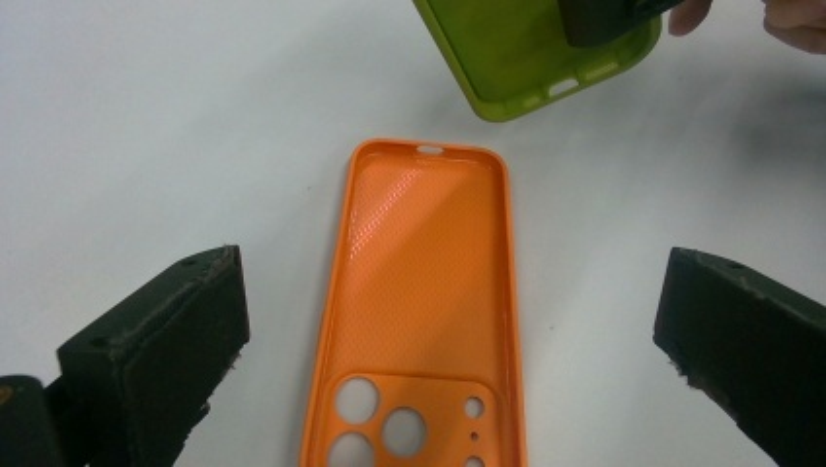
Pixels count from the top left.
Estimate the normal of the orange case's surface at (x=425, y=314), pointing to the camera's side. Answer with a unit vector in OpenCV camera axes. (0.06, -0.46, -0.89)
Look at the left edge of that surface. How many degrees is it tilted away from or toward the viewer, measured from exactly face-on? Toward the viewer by 5°.
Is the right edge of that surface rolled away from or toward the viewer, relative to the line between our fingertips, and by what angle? Away from the viewer by 3°.
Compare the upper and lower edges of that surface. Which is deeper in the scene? The upper edge.
